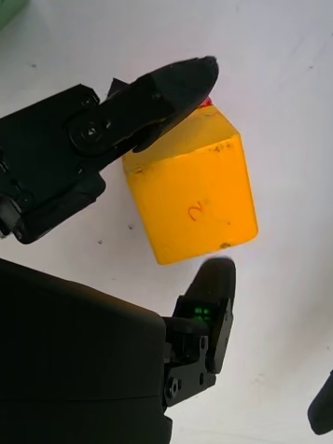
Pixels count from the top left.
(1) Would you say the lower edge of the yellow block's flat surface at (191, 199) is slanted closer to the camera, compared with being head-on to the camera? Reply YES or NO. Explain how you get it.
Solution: Normal (right, down, forward): (0.11, 0.51, -0.86)
Result: NO
